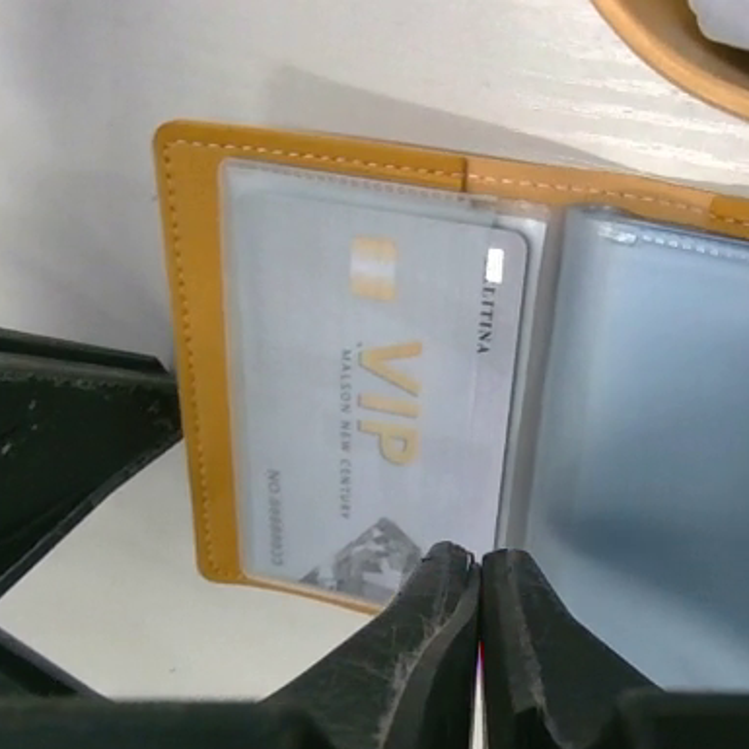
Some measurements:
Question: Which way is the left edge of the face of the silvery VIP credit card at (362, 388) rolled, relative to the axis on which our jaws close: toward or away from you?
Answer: away from me

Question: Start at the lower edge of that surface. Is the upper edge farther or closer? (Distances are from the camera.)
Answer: closer

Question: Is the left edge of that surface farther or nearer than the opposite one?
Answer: farther

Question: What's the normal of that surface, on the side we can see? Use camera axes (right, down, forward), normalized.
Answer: (-0.33, 0.38, -0.86)

